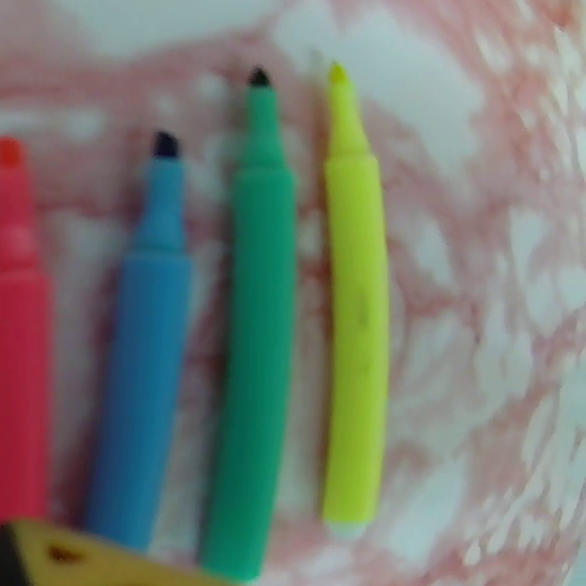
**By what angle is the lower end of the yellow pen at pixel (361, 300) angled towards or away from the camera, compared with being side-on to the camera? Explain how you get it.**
Ends: lower (346, 535); upper (337, 64)
Axis, upper to lower (right, down, forward): x=0.05, y=1.00, z=0.00
Result: 1° away.

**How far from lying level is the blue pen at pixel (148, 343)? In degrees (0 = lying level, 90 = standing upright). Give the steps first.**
Ends: upper (165, 132); lower (113, 548)
Axis, lower to upper (right, down, forward): x=0.06, y=-0.99, z=0.12
Up: x=0.67, y=-0.01, z=-0.74
Result: 2°.

